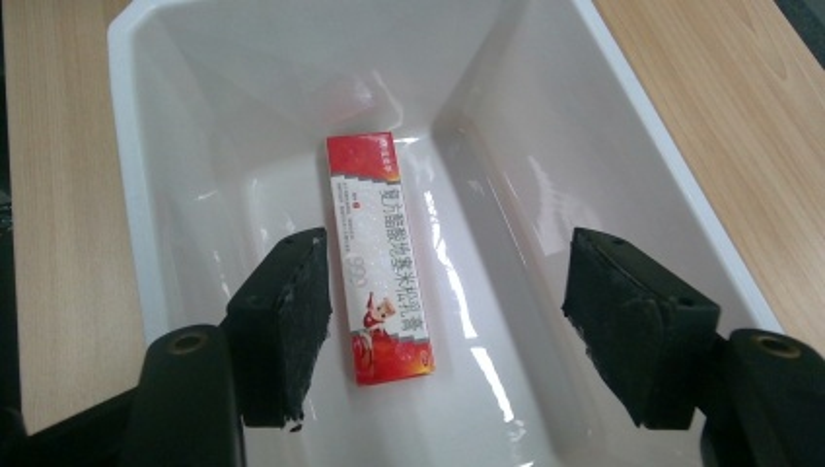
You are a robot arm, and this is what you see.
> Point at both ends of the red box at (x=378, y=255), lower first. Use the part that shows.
(x=398, y=380) and (x=357, y=133)
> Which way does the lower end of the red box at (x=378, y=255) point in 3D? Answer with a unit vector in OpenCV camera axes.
(0.18, 0.94, -0.30)
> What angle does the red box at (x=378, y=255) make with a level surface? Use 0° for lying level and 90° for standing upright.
0°
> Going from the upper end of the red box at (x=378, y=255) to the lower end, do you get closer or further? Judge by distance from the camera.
closer
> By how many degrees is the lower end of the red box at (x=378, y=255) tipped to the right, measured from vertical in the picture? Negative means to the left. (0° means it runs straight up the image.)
9
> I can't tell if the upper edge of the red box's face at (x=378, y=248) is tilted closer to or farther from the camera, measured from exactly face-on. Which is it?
farther from the camera
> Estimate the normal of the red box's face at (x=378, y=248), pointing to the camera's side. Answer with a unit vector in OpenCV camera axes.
(0.10, -0.32, -0.94)
